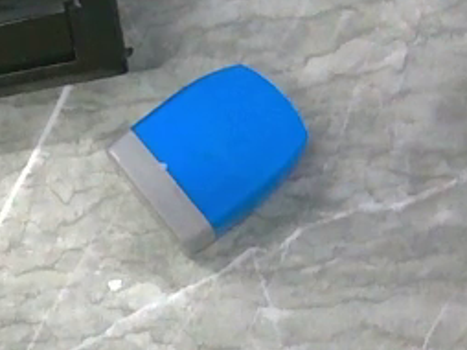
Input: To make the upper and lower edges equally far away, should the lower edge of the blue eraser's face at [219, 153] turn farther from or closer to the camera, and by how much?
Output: Turn it 19° farther from the camera
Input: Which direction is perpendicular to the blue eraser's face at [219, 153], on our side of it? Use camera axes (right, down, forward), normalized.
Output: [0.02, -0.30, -0.95]
